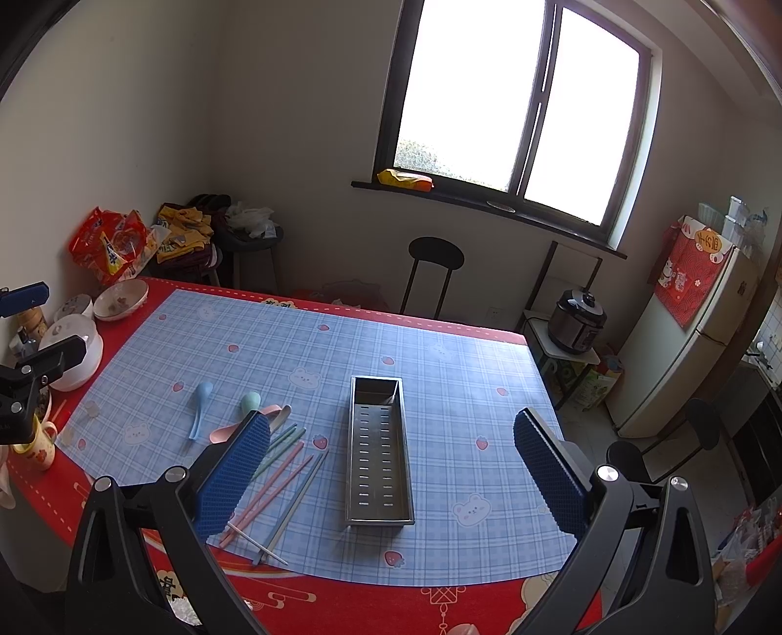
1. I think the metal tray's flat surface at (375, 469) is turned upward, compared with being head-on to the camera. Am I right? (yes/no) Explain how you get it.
Normal (right, down, forward): (0.15, -0.80, -0.58)
Result: yes
